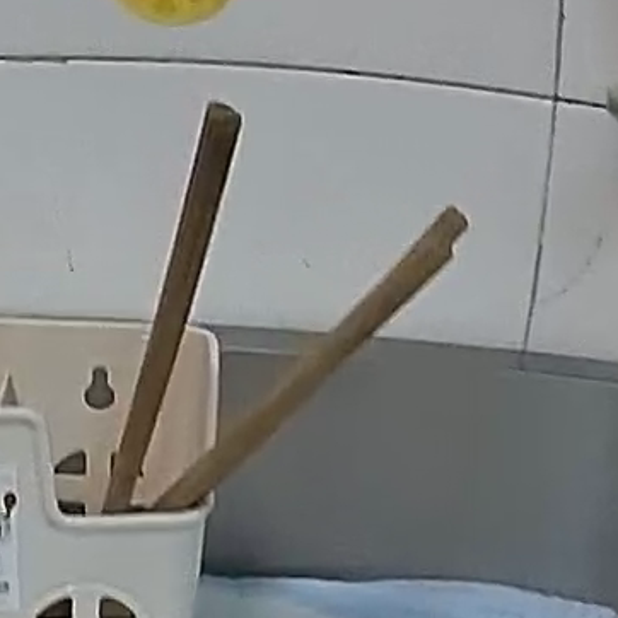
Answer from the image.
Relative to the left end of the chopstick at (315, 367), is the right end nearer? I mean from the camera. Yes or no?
Yes
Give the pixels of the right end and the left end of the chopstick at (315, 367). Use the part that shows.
(465, 215) and (161, 517)
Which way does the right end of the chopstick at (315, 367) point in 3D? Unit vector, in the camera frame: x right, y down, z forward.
(0.58, -0.61, -0.53)
